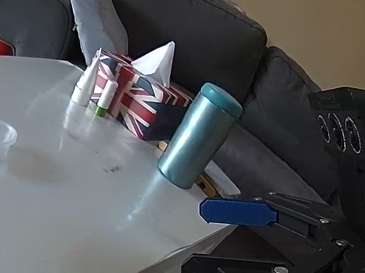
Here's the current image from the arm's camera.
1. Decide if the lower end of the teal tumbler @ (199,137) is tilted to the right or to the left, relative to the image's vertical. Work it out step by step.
Ends: lower (171,182); upper (225,91)
Result: Left
